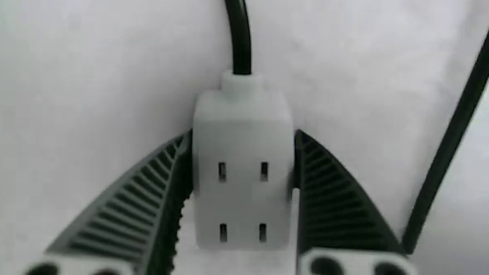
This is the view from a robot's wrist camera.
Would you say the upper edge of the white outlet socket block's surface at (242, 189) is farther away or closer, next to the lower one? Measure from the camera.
Closer

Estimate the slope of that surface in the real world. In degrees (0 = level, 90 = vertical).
12 degrees

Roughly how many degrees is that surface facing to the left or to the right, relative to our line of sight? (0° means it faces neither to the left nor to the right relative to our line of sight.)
0 degrees

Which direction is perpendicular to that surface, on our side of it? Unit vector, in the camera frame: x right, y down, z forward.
(0.01, 0.44, -0.90)

